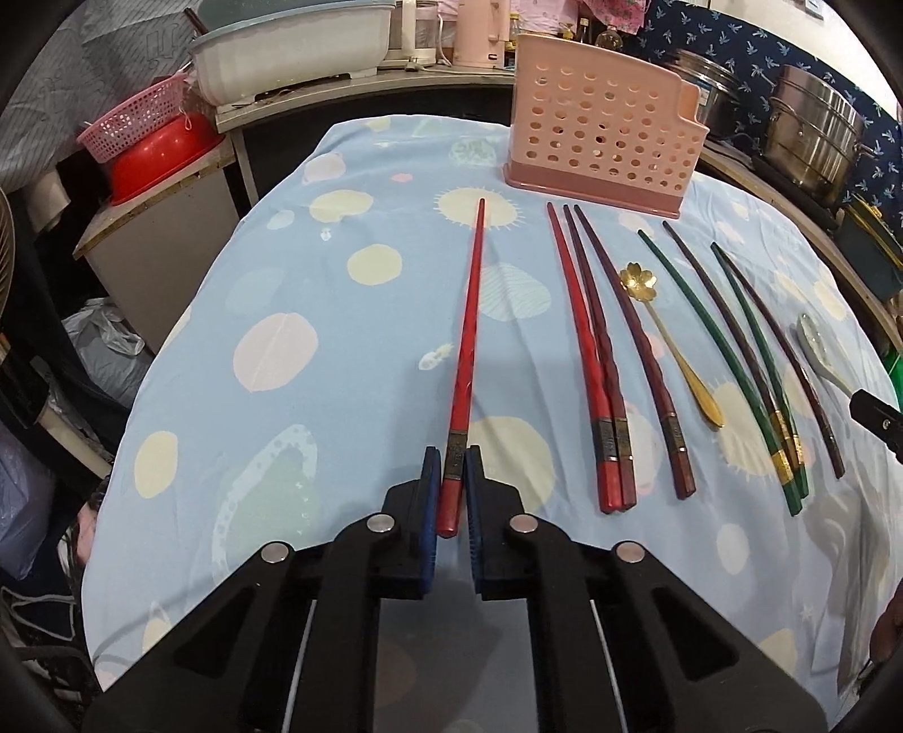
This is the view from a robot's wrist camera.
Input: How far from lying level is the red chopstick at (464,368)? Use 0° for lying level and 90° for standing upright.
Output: 0 degrees.
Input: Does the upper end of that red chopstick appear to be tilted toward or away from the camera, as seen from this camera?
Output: Away.
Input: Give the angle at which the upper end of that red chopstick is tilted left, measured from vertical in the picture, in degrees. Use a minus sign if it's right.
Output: -6
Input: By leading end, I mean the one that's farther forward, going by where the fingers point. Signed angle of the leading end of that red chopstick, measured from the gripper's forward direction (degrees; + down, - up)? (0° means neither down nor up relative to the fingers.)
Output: -37
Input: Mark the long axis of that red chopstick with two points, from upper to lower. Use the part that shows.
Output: (482,198) and (445,538)
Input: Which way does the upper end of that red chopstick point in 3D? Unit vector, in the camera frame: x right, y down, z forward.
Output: [0.11, -0.79, 0.60]
